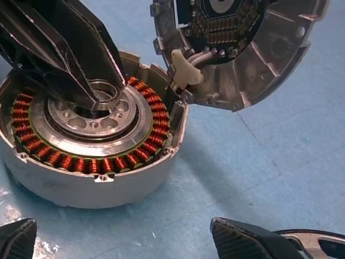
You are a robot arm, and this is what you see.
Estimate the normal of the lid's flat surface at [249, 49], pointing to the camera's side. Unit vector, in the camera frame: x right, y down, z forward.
[-0.86, 0.13, -0.50]
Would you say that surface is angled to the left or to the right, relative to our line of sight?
to the left
